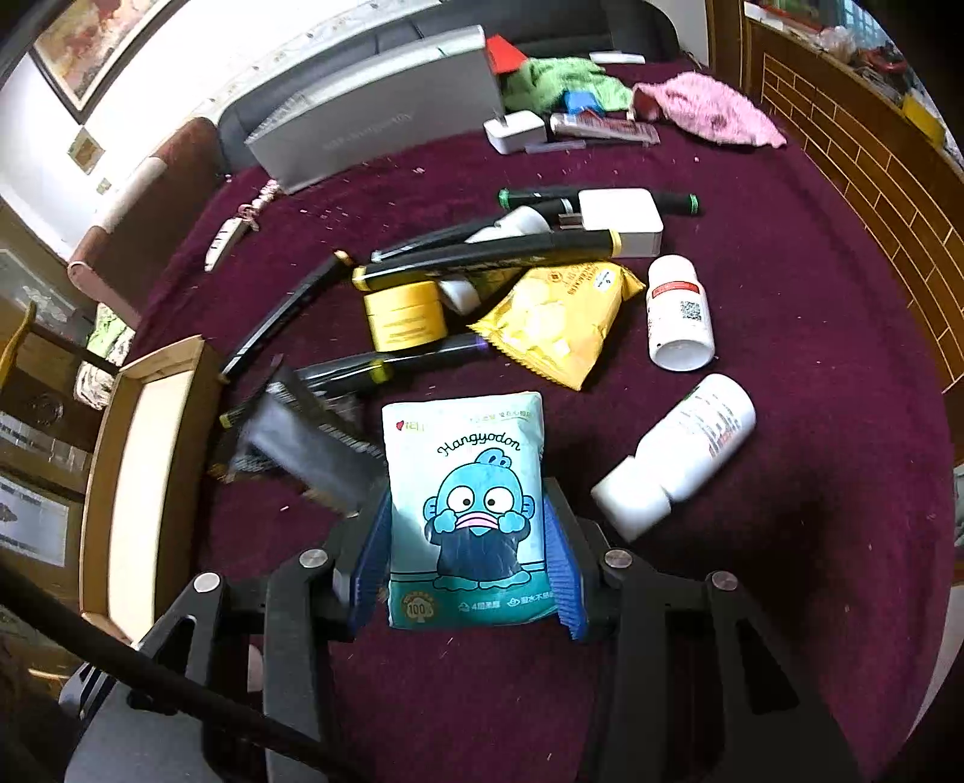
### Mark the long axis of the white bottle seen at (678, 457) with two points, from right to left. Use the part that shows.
(742, 388) and (608, 520)

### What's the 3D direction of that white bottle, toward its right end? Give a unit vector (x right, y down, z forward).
(0.78, -0.62, 0.02)

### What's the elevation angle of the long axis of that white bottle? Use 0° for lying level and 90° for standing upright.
3°.

